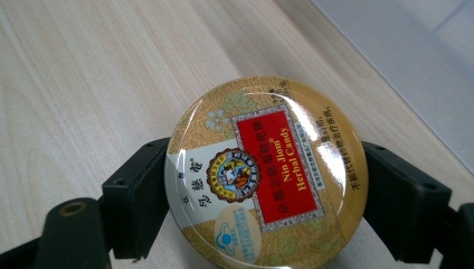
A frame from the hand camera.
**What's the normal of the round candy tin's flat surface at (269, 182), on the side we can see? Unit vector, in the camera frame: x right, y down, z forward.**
(0.00, -0.28, -0.96)

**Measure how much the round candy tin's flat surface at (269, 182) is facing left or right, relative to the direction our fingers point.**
0°

